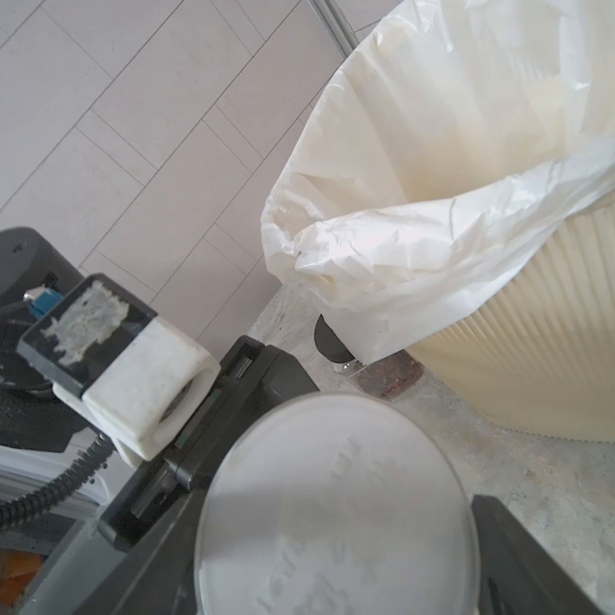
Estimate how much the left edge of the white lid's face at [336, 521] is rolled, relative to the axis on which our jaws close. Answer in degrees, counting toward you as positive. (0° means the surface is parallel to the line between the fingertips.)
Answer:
2
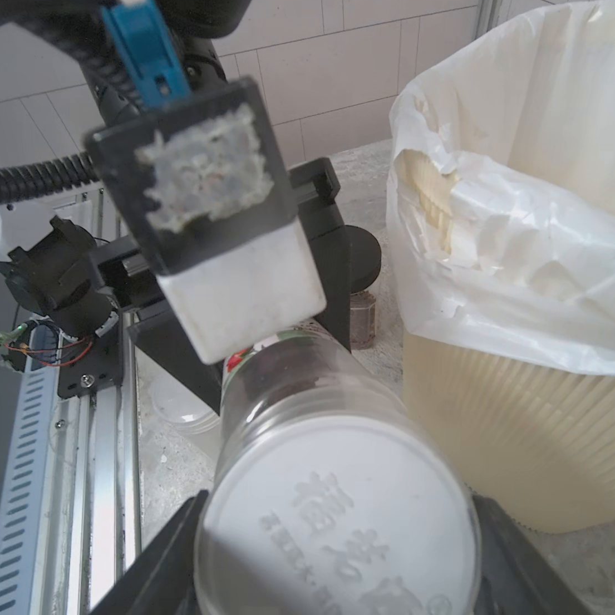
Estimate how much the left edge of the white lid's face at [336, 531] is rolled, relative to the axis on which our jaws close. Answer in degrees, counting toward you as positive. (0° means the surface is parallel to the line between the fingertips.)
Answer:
5
